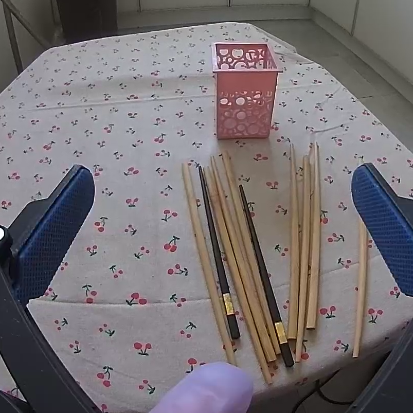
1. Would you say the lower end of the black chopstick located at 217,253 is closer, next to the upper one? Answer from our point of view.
yes
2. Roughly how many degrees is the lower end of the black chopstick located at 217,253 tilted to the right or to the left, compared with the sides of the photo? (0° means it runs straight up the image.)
12 deg right
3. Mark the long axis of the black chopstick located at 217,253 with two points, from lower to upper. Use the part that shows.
236,339 and 199,165
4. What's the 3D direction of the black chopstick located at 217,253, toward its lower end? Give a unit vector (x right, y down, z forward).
(0.14, 0.79, -0.60)
